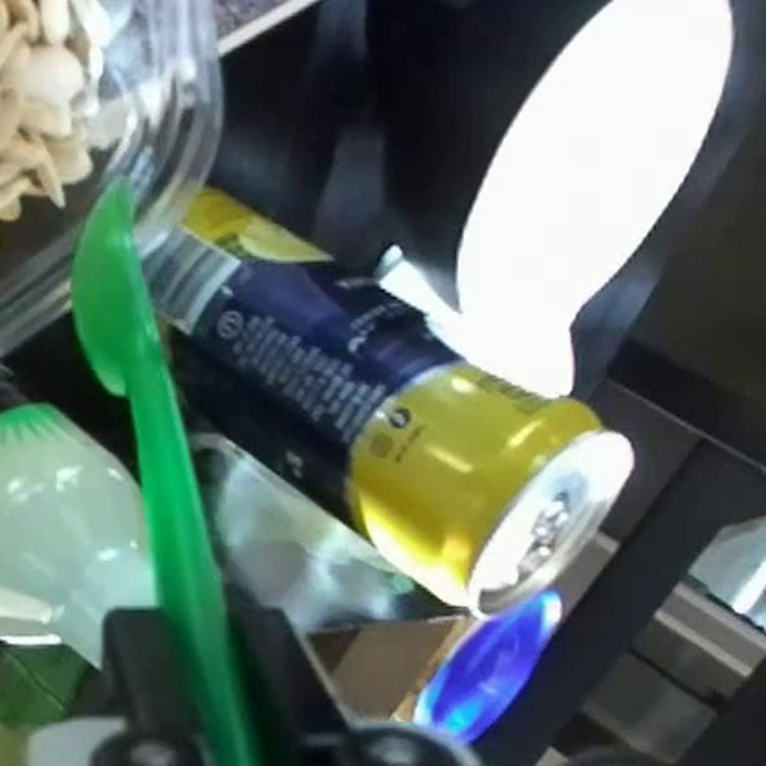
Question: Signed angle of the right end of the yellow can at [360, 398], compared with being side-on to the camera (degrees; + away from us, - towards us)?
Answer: -28

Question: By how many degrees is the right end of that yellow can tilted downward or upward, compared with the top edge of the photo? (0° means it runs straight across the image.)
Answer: 38° downward.

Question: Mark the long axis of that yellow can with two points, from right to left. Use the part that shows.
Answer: [568, 562] and [164, 243]

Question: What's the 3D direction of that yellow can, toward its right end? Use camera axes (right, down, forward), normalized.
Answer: x=0.70, y=0.56, z=-0.44

